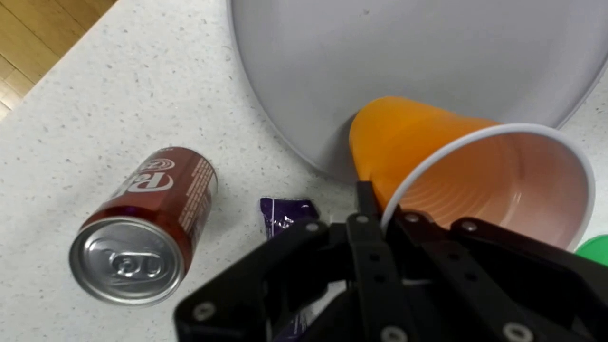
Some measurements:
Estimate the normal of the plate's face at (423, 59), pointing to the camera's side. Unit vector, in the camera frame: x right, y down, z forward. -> x=0.06, y=0.37, z=-0.93
